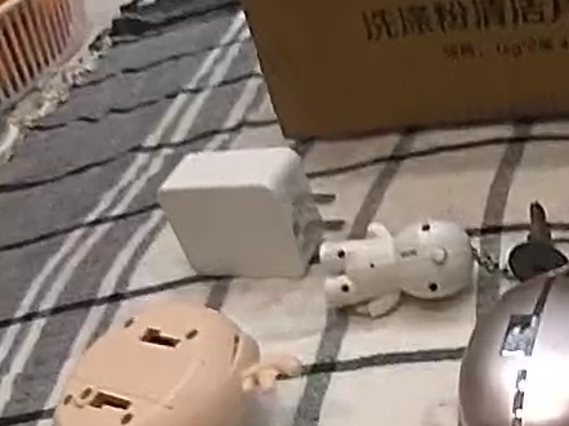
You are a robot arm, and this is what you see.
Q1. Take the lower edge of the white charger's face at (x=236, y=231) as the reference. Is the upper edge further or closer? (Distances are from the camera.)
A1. Closer

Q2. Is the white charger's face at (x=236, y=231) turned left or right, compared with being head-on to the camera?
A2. Left

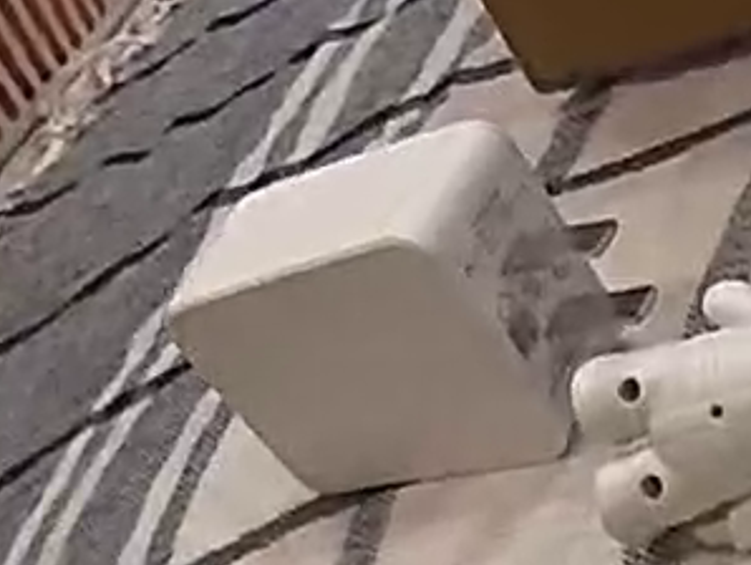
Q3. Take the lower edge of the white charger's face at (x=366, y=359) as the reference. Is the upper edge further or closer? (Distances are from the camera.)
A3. Closer

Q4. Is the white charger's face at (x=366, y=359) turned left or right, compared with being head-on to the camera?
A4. Left

